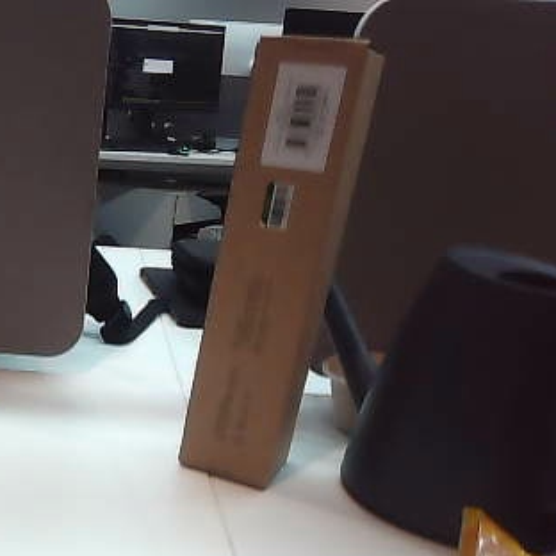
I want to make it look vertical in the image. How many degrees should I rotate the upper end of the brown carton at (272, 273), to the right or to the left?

Turn it 11 deg left.

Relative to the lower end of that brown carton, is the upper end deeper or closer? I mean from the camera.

Closer.

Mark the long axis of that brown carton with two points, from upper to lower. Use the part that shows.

(321, 36) and (230, 482)

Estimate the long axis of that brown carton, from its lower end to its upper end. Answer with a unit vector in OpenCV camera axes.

x=0.17, y=-0.97, z=-0.18

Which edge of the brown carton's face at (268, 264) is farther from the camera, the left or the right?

Left.

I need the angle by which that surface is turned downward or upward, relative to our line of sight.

7 deg down.

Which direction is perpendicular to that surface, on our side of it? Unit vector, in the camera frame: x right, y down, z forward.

x=-0.25, y=0.14, z=-0.96

